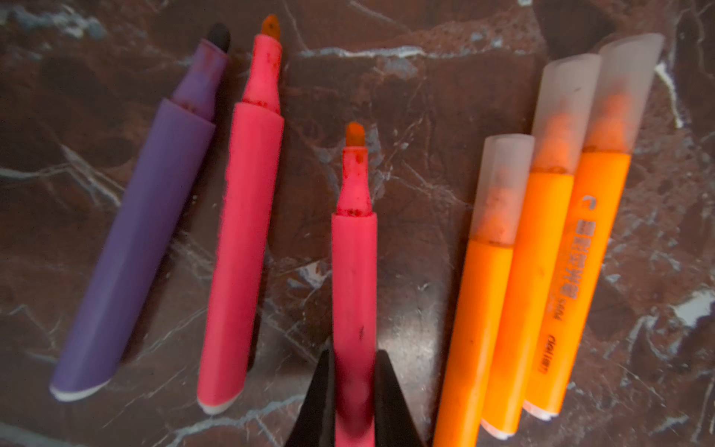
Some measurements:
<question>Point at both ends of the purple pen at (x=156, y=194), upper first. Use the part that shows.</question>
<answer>(x=224, y=25) and (x=72, y=401)</answer>
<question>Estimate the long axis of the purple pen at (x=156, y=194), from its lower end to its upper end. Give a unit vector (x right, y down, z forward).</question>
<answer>(0.45, -0.89, -0.09)</answer>
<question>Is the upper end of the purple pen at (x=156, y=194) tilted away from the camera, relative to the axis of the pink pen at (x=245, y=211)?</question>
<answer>no</answer>
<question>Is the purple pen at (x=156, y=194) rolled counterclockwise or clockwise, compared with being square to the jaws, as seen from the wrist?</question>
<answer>clockwise</answer>
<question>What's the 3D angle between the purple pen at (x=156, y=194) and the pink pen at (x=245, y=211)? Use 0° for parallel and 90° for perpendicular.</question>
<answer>16 degrees</answer>
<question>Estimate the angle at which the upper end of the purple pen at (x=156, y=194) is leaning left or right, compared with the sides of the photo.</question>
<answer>right by 22 degrees</answer>
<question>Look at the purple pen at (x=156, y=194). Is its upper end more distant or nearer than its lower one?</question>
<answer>nearer</answer>
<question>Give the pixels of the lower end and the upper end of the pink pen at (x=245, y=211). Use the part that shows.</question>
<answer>(x=218, y=413) and (x=273, y=15)</answer>
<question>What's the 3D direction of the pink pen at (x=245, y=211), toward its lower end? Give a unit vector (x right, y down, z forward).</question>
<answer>(-0.20, 0.97, 0.13)</answer>
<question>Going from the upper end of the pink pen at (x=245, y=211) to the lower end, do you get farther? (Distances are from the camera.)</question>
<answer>yes</answer>
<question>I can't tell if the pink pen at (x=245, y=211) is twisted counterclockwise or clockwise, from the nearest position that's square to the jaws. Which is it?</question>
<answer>clockwise</answer>
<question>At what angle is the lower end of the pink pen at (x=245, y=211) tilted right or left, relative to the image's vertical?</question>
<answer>left by 8 degrees</answer>
